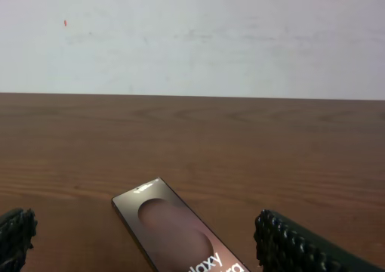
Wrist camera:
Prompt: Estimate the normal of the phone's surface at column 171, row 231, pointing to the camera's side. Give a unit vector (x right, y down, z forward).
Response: [0.08, -0.83, -0.55]

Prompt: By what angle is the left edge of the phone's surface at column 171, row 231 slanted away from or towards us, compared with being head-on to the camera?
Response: 3° towards us

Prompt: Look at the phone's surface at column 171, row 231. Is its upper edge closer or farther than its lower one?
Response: farther

